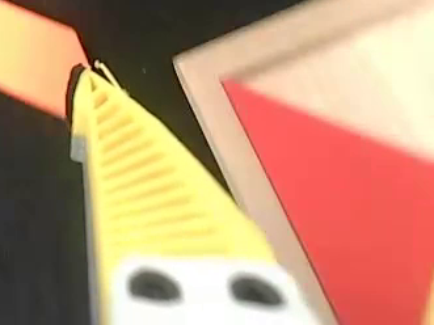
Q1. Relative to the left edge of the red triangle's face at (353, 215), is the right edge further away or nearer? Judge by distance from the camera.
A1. Further away

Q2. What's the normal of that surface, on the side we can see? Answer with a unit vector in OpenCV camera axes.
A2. [0.26, -0.02, -0.97]

